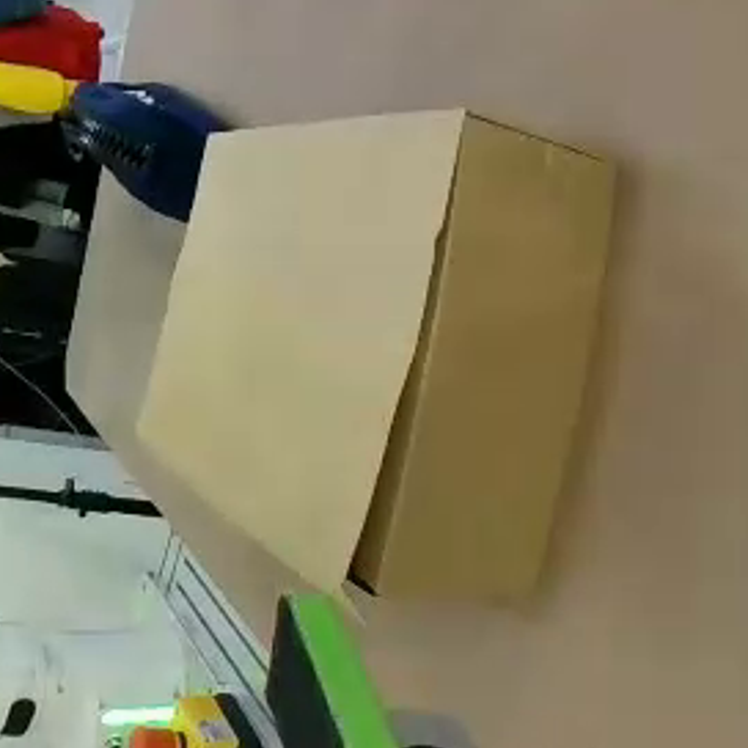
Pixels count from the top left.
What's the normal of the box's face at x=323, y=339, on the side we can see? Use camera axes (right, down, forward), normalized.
[-0.82, -0.12, -0.55]
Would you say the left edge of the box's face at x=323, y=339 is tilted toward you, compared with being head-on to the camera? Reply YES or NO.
NO
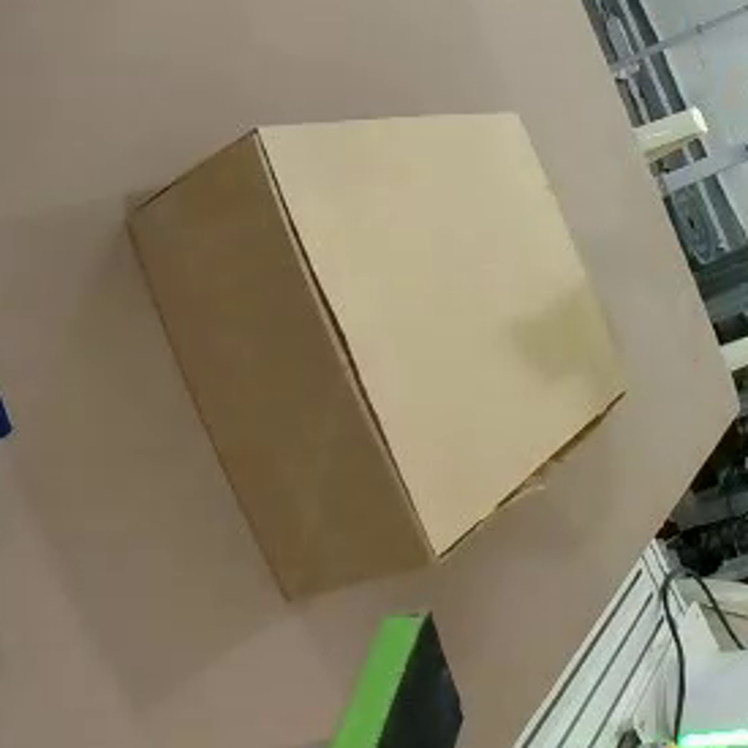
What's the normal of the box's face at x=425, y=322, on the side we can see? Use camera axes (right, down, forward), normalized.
[0.75, -0.30, -0.60]
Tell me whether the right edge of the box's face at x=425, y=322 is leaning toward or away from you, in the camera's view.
Away.
